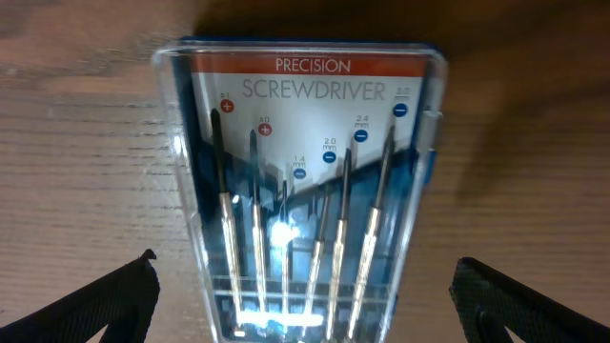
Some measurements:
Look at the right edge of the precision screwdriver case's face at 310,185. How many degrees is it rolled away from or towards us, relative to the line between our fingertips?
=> towards by 3°
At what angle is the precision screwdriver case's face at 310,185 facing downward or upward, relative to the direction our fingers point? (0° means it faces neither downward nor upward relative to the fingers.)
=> down by 2°
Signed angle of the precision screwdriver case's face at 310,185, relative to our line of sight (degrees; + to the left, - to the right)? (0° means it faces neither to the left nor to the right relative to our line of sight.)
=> 2
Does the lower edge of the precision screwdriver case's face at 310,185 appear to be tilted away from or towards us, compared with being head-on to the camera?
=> away
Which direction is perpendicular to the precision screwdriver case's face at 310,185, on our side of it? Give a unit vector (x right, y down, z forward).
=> (-0.05, 0.45, -0.89)
